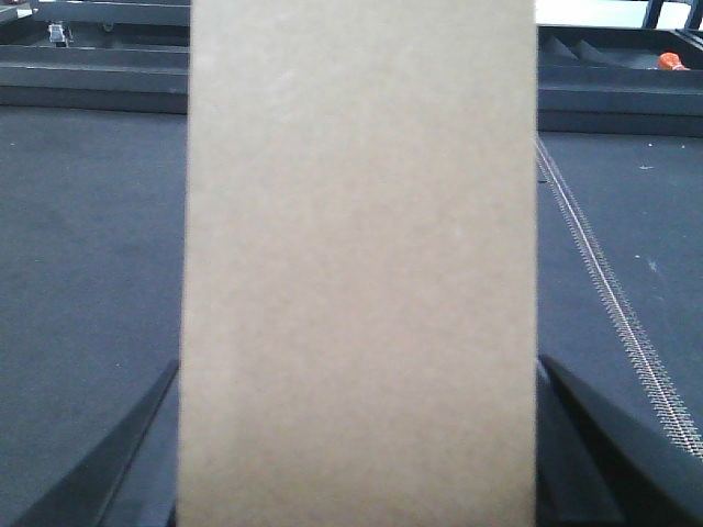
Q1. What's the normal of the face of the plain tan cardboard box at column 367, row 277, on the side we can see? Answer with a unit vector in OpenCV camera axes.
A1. [-0.03, -0.01, -1.00]

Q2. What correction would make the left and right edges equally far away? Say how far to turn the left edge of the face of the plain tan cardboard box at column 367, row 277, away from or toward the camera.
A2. 0°

